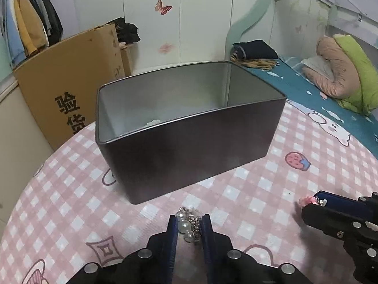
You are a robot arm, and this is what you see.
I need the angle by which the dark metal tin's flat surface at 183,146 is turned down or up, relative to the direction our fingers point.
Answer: Down by 38 degrees
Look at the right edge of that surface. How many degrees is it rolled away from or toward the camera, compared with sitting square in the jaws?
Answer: Away from the camera by 23 degrees
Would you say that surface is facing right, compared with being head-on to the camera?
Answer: Yes
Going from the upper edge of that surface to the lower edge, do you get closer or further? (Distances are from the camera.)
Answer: Further
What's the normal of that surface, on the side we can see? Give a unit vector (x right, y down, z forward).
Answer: x=0.39, y=0.62, z=-0.68
